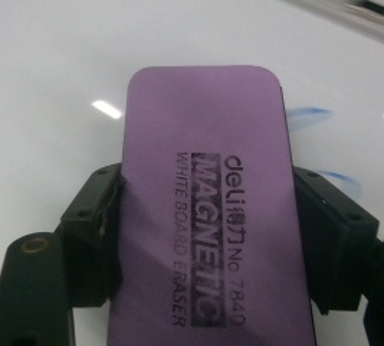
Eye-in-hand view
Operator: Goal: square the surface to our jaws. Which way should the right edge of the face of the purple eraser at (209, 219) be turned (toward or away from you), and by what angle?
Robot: turn it 3° away from me
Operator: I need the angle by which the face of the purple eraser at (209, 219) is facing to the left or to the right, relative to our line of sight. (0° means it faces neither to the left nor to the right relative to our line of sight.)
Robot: 4° to the right
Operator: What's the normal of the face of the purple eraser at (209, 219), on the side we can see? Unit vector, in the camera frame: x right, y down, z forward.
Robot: (0.01, -0.28, -0.96)
